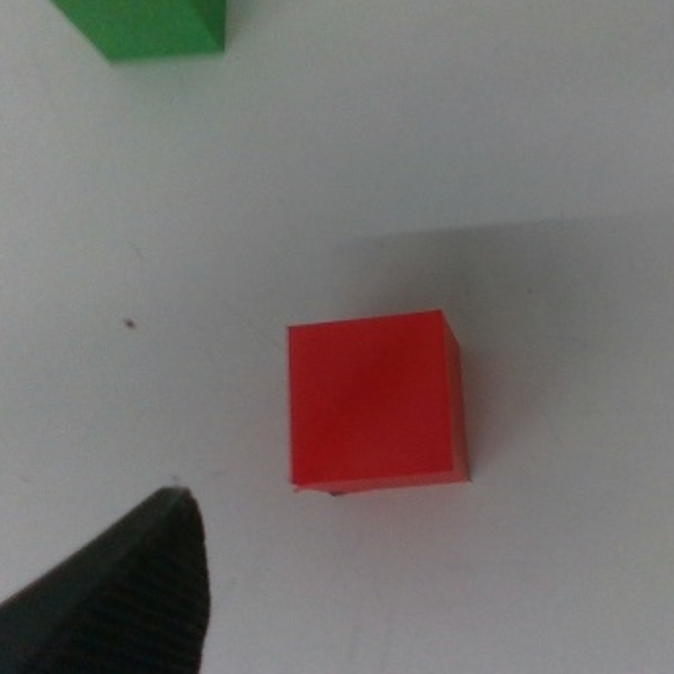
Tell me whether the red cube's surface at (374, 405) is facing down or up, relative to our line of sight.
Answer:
Up
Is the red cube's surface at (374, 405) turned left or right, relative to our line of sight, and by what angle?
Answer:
Left by 12°
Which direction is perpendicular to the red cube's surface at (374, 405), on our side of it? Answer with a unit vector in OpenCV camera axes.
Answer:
(-0.24, -0.25, -0.94)
